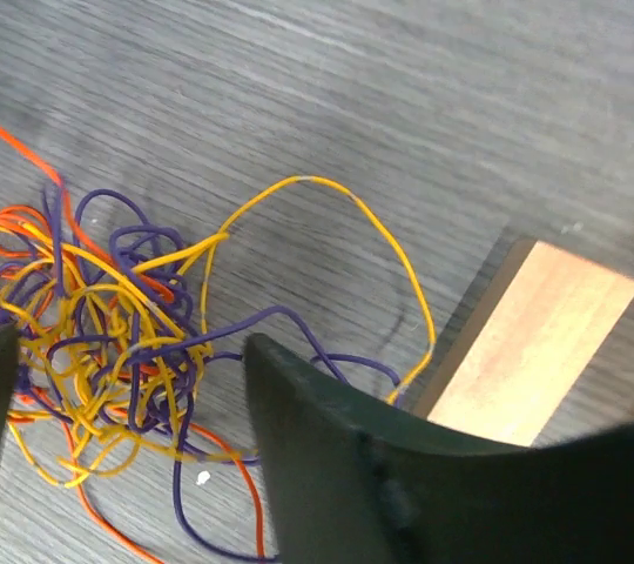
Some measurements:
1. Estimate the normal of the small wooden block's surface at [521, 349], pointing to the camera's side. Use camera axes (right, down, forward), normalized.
(0.02, 0.09, -1.00)
